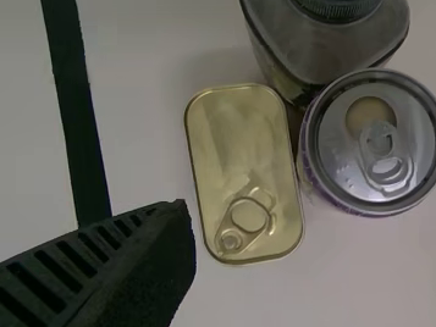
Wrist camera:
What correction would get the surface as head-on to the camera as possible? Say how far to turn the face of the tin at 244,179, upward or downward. 0 degrees
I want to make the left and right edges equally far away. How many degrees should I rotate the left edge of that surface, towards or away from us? Turn it towards us by 8 degrees
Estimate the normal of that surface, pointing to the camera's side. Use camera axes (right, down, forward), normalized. [-0.19, -0.03, -0.98]
